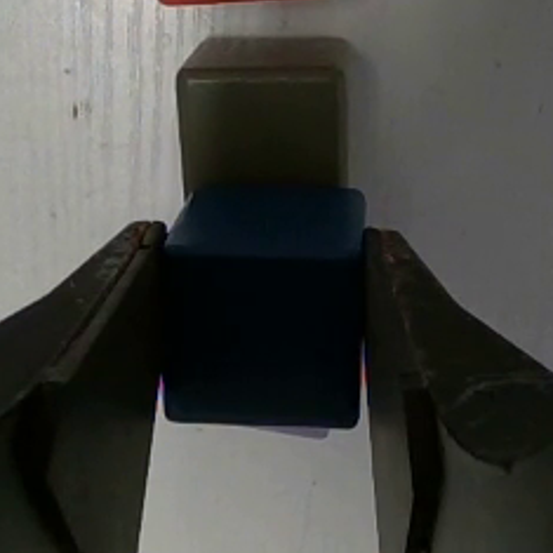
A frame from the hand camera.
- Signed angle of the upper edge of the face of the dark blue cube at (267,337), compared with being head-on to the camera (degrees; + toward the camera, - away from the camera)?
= 29
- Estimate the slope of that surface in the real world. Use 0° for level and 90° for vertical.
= 0°
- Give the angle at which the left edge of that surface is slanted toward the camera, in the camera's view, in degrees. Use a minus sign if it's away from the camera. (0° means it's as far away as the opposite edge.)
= -6
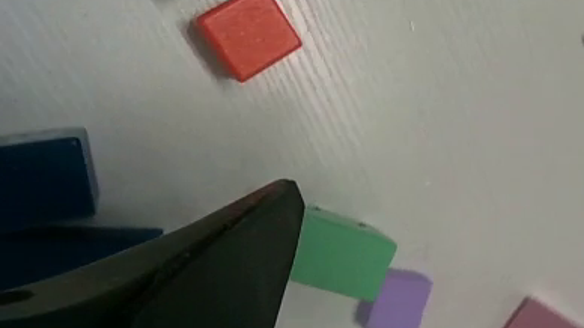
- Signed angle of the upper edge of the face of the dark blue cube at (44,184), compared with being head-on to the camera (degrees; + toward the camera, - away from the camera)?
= 11
